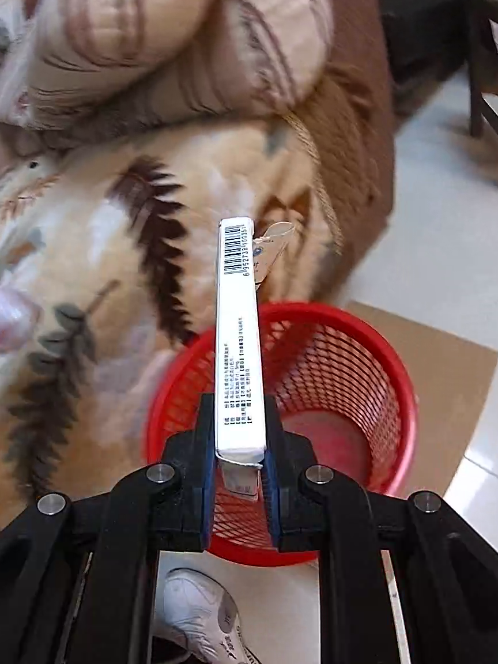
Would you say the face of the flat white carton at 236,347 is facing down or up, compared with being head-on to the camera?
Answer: Up.
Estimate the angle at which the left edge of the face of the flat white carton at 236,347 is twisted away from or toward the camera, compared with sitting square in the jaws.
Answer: 5 degrees away from the camera.
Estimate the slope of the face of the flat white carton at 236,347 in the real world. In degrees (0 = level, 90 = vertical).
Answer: 14 degrees.
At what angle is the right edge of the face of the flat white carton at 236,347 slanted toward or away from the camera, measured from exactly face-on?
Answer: 5 degrees toward the camera.
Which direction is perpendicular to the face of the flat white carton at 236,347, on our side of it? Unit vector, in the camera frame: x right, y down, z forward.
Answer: [-0.04, -0.58, -0.82]
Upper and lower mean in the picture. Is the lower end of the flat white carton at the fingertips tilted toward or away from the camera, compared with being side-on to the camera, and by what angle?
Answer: 35 degrees toward the camera.
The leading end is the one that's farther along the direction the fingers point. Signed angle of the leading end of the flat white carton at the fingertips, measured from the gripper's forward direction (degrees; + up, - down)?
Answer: 38
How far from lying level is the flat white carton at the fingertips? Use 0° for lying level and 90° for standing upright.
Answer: 0 degrees.
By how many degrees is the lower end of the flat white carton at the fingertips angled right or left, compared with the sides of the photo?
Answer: 2 degrees right.
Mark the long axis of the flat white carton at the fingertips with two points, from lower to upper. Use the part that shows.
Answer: 243,500 and 232,217
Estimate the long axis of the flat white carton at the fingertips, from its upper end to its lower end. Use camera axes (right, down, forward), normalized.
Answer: [0.05, 0.83, -0.56]
